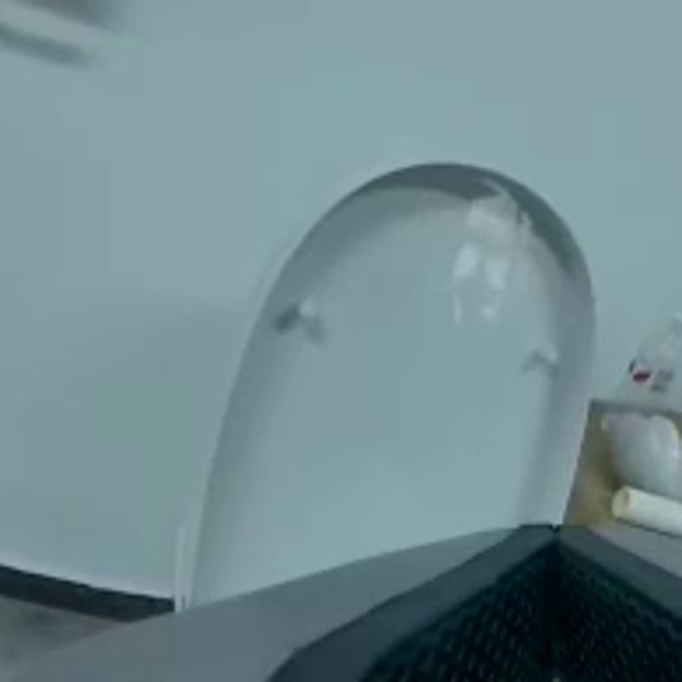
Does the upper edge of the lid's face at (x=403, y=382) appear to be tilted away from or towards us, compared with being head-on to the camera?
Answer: Towards.
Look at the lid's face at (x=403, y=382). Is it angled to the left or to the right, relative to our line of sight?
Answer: Right.
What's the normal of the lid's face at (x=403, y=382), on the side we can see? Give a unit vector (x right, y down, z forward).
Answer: [0.17, 0.28, -0.94]
